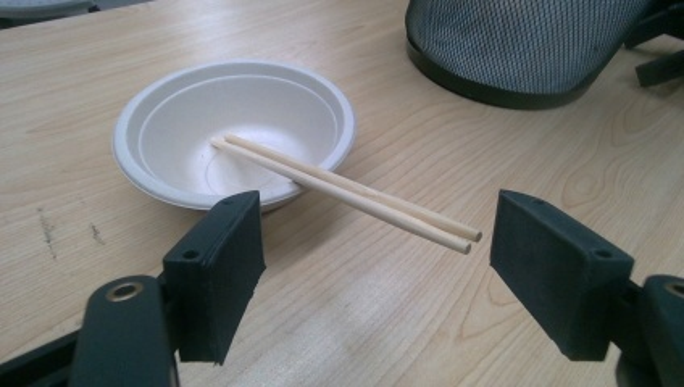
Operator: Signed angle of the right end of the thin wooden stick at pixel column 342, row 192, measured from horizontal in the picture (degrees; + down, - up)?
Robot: 24
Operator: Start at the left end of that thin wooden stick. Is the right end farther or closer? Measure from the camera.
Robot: closer
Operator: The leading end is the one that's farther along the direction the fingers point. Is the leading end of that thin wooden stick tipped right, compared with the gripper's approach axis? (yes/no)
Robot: no
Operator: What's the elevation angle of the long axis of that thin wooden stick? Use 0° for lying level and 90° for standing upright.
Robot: 12 deg
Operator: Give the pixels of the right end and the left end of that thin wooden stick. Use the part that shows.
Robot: column 470, row 248 and column 214, row 135
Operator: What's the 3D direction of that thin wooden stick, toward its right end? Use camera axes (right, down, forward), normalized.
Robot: [0.79, 0.35, -0.51]
